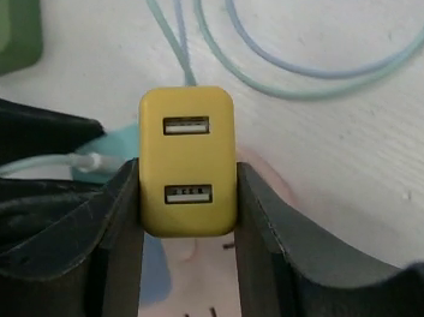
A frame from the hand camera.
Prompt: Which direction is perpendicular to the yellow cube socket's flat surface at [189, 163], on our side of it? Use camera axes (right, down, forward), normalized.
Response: x=0.02, y=-0.06, z=-1.00

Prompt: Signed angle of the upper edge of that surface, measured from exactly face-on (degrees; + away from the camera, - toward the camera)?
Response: 3

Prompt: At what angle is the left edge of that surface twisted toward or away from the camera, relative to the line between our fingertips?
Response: Away by 1°.

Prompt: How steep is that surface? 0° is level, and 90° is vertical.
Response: 20°.

